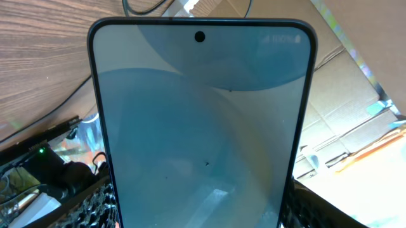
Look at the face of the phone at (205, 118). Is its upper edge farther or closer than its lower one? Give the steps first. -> Normal (right, down, forward): x=-0.04, y=0.35, z=-0.94
Result: Closer.
